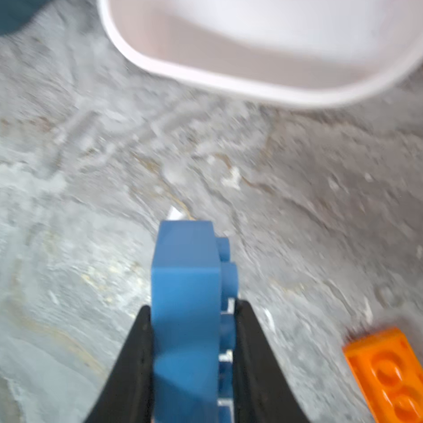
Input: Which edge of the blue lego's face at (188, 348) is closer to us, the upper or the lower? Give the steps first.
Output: Normal (right, down, forward): [0.05, 0.21, -0.98]
Result: upper
